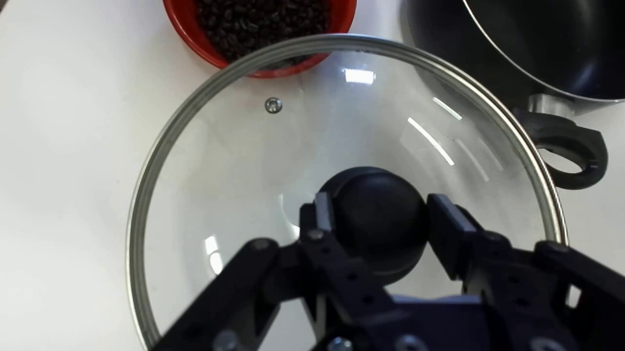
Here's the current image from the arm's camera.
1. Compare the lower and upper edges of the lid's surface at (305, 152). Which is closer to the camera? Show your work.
Normal (right, down, forward): [0.10, -0.22, -0.97]
Result: lower
